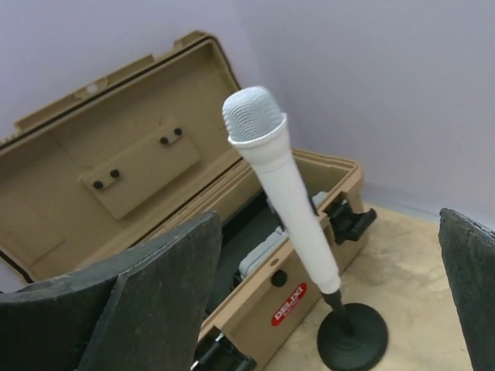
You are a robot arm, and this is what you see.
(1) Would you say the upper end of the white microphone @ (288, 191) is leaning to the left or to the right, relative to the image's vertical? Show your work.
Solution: Ends: upper (243, 89); lower (333, 293)
Result: To the left
